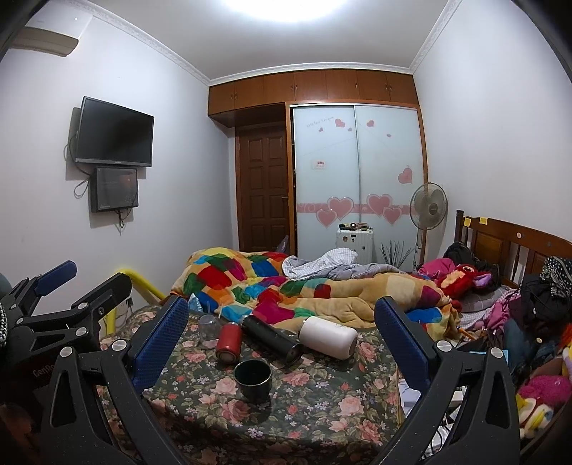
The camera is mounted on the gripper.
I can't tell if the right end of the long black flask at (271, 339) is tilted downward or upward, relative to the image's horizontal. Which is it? down
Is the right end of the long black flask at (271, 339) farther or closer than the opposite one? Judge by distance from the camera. closer
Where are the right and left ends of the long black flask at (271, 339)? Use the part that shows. (299, 358) and (243, 318)
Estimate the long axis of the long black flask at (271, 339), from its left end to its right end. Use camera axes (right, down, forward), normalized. x=0.68, y=0.15, z=-0.72
